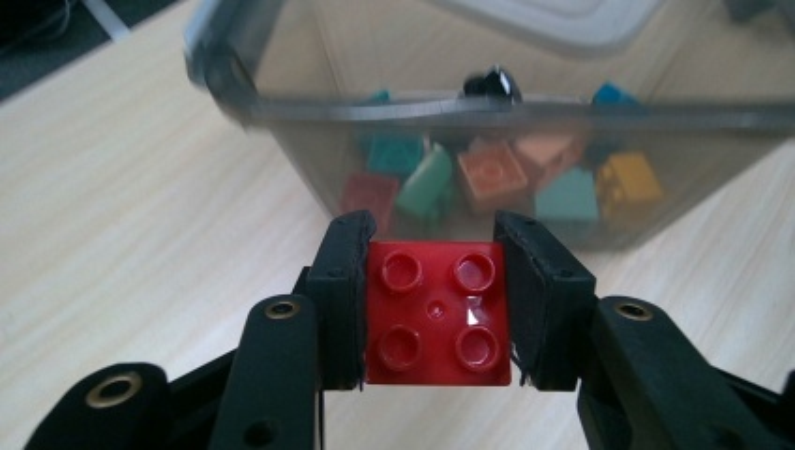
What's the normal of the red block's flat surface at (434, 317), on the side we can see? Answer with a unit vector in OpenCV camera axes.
x=0.05, y=-0.28, z=-0.96
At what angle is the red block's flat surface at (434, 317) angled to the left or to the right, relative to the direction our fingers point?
Right by 4 degrees
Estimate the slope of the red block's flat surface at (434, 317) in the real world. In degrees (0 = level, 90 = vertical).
16 degrees
